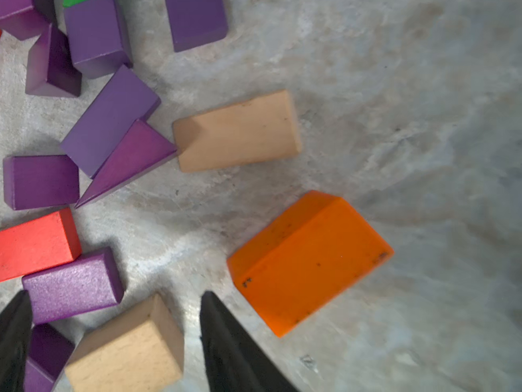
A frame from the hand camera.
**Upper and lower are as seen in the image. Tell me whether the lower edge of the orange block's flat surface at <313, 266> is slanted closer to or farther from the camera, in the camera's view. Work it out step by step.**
Normal (right, down, forward): [0.27, 0.16, -0.95]
Result: Farther from the camera.

